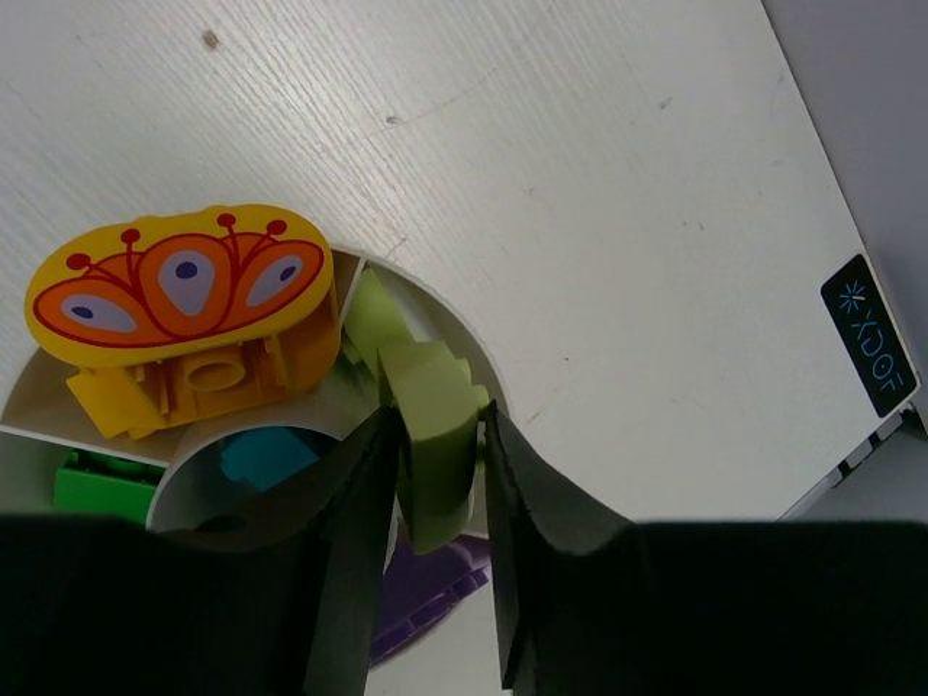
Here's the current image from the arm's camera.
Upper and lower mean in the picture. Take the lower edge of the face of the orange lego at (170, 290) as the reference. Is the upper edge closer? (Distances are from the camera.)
No.

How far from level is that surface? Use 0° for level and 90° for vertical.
44°.

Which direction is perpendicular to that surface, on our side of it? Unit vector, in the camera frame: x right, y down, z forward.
(0.14, -0.49, -0.86)

